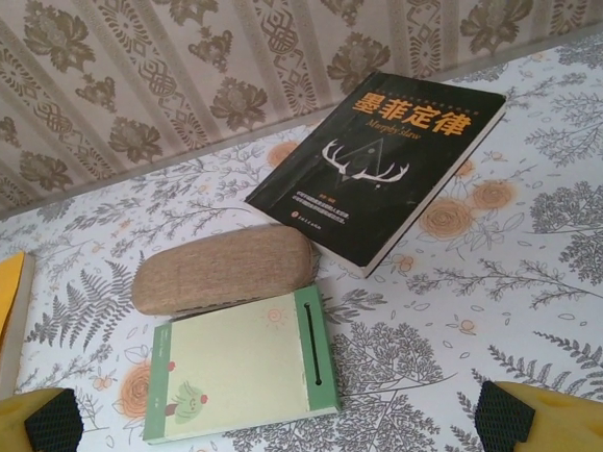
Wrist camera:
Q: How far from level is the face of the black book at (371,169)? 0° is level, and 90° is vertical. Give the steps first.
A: Normal (right, down, forward): [-0.28, -0.60, -0.75]
Up: [-0.27, -0.60, -0.76]
Result: 1°
